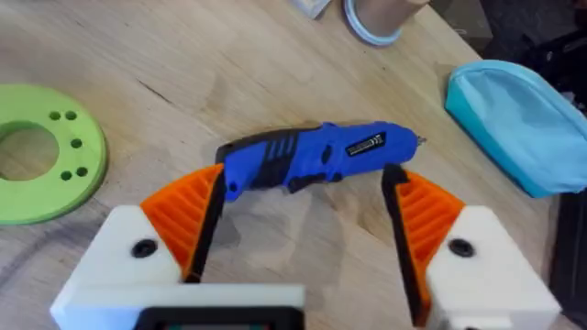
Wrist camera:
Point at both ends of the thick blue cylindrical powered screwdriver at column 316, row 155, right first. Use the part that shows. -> column 418, row 138 and column 218, row 171
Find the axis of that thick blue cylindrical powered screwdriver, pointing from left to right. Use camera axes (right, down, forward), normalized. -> (0.91, -0.16, 0.39)
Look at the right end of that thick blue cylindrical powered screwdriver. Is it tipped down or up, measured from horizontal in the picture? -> Up
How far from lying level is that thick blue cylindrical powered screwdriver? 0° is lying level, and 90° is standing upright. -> 4°
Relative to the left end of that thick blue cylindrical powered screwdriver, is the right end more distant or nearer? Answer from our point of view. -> More distant
